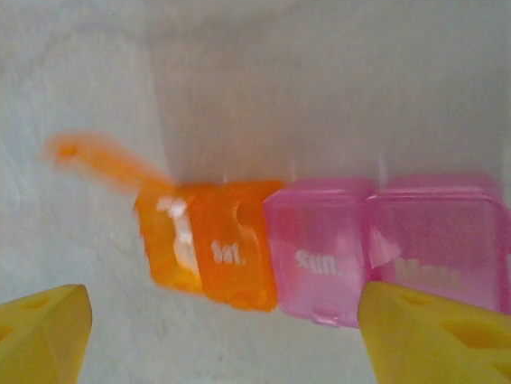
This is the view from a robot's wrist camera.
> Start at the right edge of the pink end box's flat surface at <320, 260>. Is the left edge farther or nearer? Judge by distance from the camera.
Farther.
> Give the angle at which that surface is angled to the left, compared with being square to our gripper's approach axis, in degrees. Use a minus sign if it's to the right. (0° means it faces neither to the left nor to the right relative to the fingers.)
35
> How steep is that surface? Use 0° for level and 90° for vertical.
5°.
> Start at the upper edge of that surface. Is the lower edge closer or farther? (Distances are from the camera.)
Farther.
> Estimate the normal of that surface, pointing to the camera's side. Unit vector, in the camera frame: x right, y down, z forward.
[-0.48, 0.27, -0.83]
